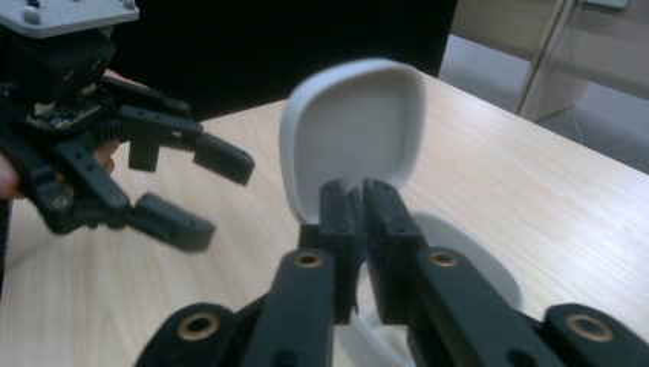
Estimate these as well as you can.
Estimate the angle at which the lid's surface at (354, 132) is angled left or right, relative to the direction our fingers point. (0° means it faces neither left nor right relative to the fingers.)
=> right by 37 deg
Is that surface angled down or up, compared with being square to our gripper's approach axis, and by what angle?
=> down by 21 deg
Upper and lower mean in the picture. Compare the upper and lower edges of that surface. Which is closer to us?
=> the upper edge
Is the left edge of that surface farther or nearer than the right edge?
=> nearer
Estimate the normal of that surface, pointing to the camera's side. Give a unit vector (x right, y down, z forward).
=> x=0.59, y=0.51, z=-0.63
